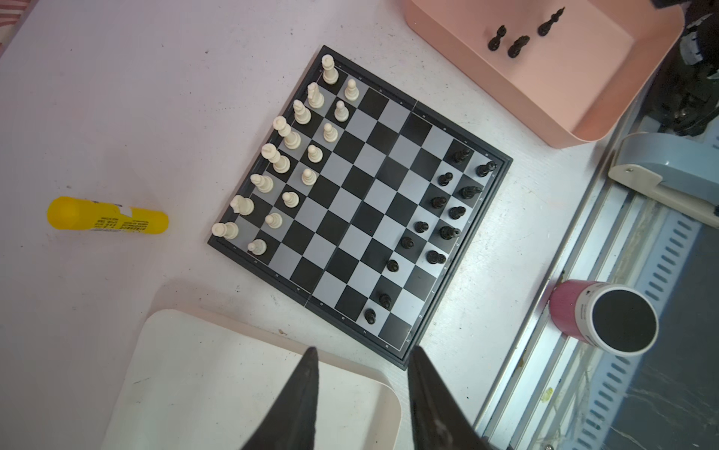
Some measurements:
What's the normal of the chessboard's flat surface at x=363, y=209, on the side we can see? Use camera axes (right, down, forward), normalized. [0.00, -0.06, -1.00]
